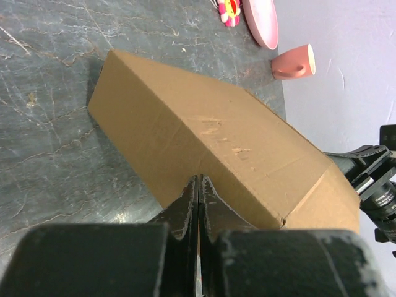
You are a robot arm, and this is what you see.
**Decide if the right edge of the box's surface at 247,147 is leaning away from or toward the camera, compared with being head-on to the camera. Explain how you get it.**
Normal (right, down, forward): x=0.50, y=-0.75, z=-0.43
Result: away from the camera

